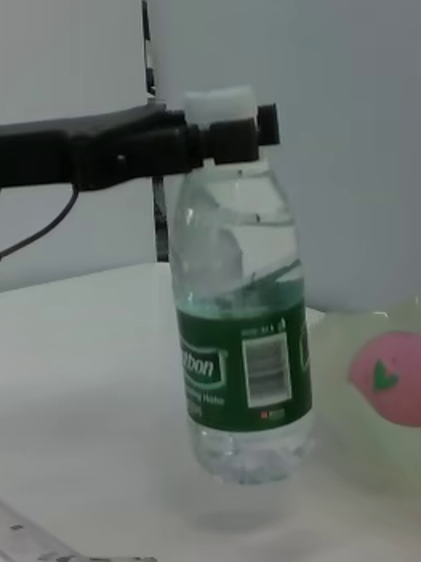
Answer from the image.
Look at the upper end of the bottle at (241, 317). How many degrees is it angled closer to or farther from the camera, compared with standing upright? 4° farther
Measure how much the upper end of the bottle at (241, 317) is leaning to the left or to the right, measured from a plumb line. 3° left
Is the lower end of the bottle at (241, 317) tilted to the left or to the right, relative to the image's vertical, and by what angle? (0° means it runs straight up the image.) 6° right
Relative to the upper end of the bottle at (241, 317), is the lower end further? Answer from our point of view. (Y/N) Y
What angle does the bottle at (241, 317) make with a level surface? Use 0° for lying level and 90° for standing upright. 85°
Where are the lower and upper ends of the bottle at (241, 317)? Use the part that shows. (258, 483) and (226, 160)
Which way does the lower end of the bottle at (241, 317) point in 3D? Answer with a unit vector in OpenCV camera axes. (0.10, 0.98, 0.18)
